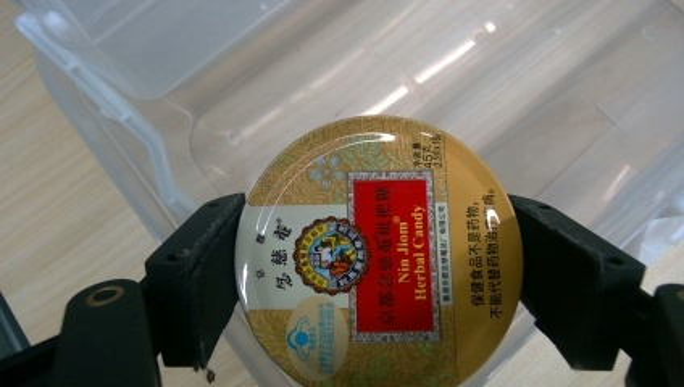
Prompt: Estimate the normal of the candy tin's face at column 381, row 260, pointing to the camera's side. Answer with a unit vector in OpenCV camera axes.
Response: x=-0.01, y=-0.12, z=-0.99

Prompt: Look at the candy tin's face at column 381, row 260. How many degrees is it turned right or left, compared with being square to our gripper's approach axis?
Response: left by 1 deg

